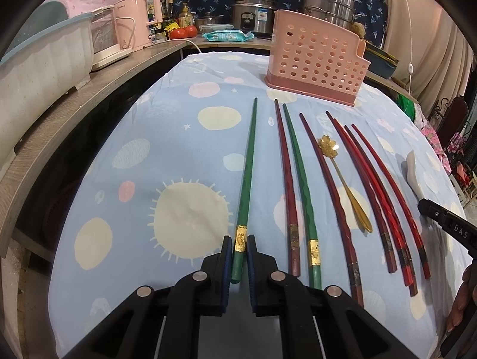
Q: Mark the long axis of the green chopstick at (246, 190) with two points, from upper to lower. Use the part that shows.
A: (255, 97) and (235, 283)
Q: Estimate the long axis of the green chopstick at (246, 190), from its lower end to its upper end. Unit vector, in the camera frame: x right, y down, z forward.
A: [0.11, -0.77, 0.63]
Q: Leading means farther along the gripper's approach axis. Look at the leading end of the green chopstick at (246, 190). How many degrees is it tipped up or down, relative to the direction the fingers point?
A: 40 degrees up
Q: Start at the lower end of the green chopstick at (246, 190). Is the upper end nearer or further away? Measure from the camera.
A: Further away
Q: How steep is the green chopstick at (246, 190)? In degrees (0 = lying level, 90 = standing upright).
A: 1 degree
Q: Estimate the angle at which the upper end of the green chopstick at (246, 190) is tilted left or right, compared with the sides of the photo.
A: 6 degrees right
